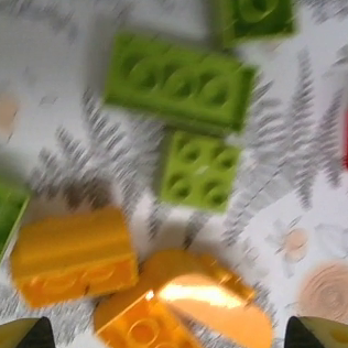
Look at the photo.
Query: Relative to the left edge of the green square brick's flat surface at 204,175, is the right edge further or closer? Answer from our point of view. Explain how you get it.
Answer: Normal (right, down, forward): (0.23, 0.16, -0.96)
Result: Further
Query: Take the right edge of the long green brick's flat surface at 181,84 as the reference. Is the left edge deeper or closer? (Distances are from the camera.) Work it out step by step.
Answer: Normal (right, down, forward): (0.25, 0.21, -0.95)
Result: Closer
